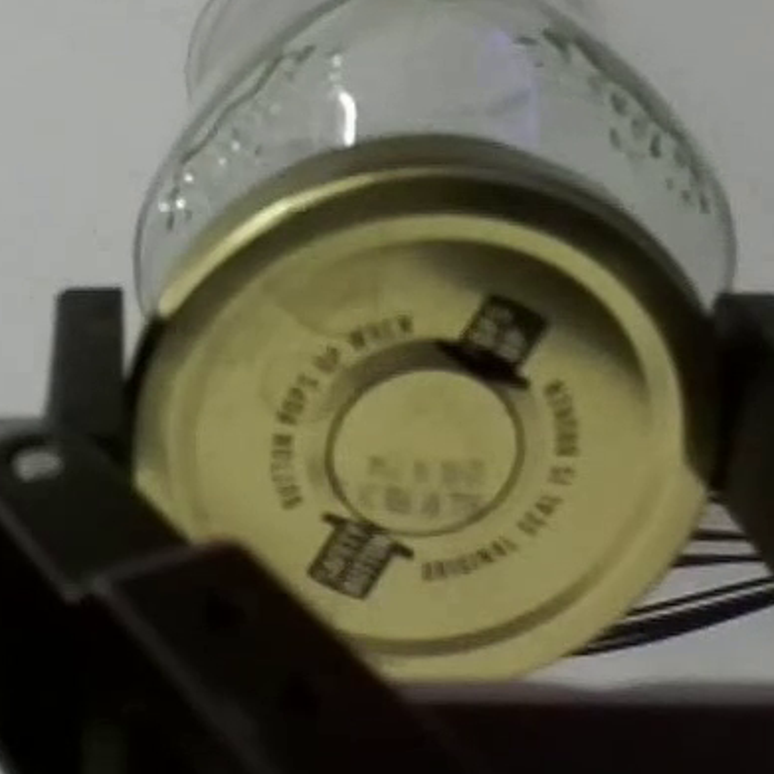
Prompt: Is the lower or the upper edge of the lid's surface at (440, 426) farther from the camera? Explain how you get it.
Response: Normal (right, down, forward): (0.10, 0.35, -0.93)
Result: lower

